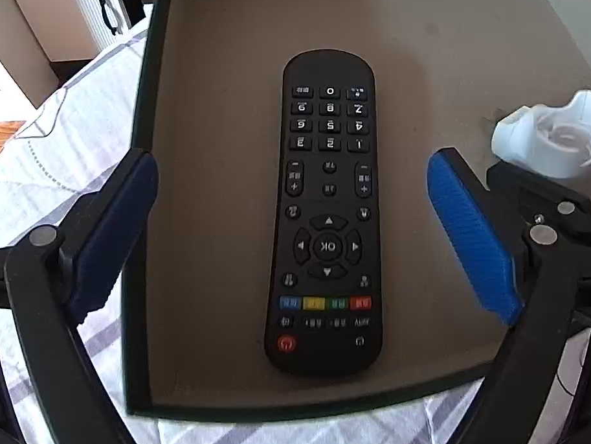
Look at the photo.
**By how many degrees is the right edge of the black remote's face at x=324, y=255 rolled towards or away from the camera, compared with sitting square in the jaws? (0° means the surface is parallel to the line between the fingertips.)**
0°

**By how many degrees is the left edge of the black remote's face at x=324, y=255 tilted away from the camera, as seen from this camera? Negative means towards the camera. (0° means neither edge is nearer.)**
-6

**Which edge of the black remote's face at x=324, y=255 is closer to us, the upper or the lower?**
lower

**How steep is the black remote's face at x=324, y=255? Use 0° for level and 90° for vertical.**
5°

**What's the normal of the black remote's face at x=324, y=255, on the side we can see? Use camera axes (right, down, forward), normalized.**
[0.03, -0.22, -0.97]

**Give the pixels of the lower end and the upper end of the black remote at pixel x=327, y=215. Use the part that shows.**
x=324, y=376 and x=325, y=50

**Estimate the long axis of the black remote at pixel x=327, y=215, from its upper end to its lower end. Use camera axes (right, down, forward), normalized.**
[-0.03, 0.97, -0.22]

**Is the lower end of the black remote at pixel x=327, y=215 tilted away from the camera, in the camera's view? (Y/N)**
N

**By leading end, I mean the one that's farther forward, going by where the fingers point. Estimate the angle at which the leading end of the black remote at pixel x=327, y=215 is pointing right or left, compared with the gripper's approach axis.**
right by 3°

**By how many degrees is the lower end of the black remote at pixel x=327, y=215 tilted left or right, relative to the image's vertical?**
0°

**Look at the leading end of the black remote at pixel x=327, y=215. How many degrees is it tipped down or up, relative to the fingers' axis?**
up by 36°

